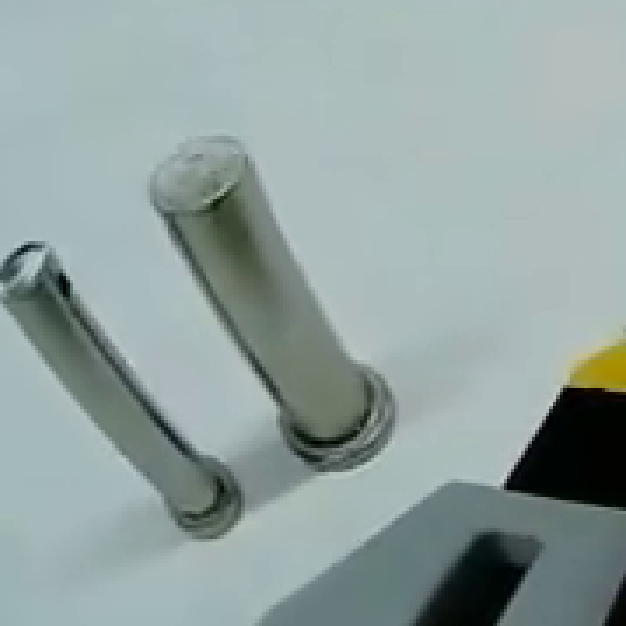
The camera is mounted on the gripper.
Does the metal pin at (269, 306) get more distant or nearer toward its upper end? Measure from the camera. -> Nearer.
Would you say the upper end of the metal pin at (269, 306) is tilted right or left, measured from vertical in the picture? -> Left.
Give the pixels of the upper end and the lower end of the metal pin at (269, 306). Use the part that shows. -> (190, 141) and (369, 458)
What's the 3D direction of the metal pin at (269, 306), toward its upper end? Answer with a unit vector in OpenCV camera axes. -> [-0.35, -0.67, -0.65]
